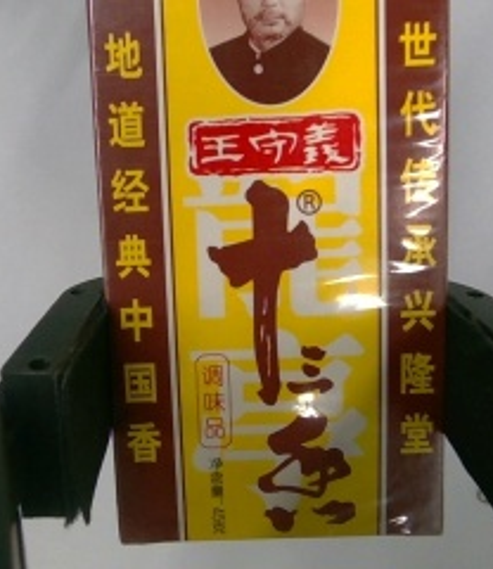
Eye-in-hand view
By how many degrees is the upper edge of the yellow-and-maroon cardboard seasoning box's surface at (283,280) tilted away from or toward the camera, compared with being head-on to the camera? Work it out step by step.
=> Normal (right, down, forward): (0.03, 0.12, -0.99)
Result: toward the camera by 6 degrees
